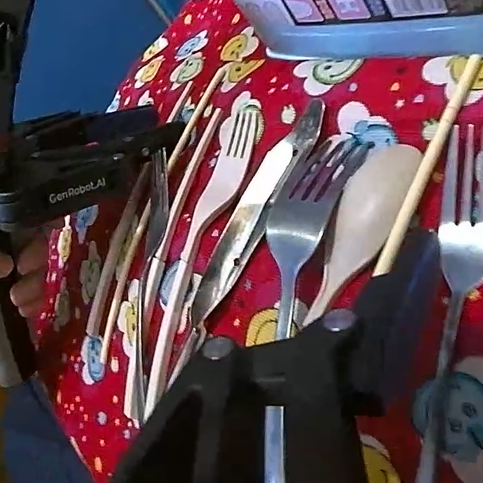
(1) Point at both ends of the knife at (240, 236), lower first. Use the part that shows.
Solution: (177, 378) and (320, 100)
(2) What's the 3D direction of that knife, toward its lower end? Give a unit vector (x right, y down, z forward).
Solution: [-0.50, 0.86, 0.07]
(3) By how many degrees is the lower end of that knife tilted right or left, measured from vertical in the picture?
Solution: Left by 27 deg
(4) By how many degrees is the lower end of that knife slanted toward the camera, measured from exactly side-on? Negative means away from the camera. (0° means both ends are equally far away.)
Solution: -4
